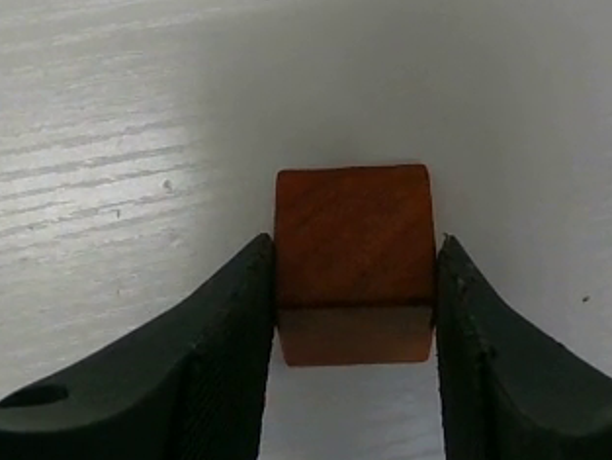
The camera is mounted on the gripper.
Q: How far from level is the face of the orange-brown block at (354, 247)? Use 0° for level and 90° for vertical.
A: 29°.
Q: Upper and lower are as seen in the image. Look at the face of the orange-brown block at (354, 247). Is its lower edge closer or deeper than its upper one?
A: Closer.
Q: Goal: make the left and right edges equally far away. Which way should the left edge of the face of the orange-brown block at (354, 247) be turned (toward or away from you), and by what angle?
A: Turn it toward me by 1°.
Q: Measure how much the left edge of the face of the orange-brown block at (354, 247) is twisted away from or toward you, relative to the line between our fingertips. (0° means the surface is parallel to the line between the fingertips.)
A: Toward by 1°.
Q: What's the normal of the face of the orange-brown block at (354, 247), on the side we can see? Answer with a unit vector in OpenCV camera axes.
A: (-0.08, -0.24, -0.97)
